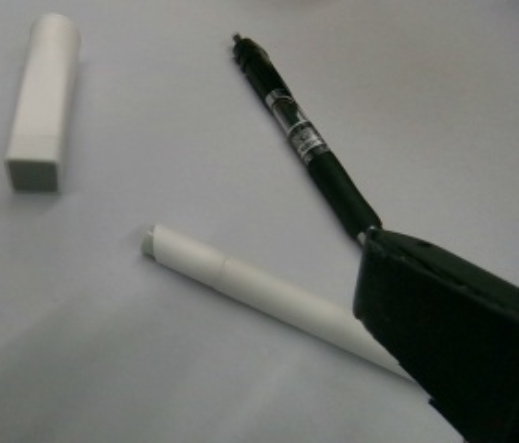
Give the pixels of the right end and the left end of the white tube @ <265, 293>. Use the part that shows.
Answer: <417, 365> and <146, 236>
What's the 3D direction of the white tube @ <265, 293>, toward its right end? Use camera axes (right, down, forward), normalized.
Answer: [0.89, 0.43, 0.17]
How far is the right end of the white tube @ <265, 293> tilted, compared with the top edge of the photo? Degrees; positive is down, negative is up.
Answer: 25
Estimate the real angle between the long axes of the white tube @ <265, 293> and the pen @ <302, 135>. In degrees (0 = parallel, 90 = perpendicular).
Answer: 51 degrees.
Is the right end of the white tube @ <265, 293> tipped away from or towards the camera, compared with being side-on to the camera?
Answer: Away from the camera.
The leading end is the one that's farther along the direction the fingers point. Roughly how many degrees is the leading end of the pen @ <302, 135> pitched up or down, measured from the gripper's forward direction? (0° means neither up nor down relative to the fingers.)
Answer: 39 degrees up.
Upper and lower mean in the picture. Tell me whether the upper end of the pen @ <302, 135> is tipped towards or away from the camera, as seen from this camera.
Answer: Away from the camera.
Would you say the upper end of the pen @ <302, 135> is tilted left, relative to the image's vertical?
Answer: Yes.
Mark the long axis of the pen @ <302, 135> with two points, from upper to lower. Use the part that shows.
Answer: <235, 35> and <370, 238>
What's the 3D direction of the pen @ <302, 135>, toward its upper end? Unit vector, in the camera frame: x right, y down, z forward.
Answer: [-0.40, -0.82, 0.41]
